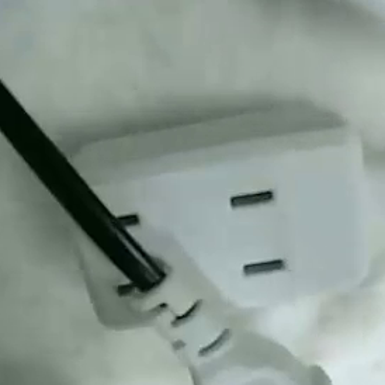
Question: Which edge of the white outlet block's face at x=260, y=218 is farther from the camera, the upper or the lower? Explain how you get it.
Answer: Normal (right, down, forward): x=-0.08, y=0.27, z=-0.96
Result: Lower.

